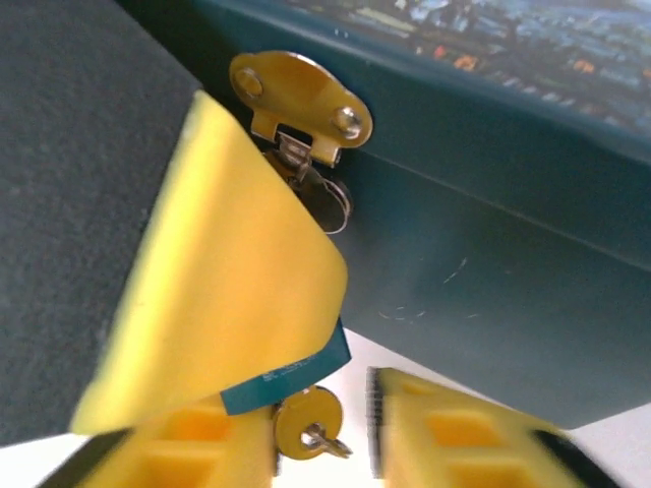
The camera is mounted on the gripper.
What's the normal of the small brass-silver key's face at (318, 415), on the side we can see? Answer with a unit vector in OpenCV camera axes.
x=0.57, y=0.13, z=-0.81
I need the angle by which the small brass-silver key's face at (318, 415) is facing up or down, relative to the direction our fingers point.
up by 18°
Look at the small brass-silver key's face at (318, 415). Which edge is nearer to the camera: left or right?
left
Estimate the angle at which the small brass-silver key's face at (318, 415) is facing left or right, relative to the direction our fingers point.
right by 37°
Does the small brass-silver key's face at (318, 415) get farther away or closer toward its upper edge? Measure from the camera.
closer
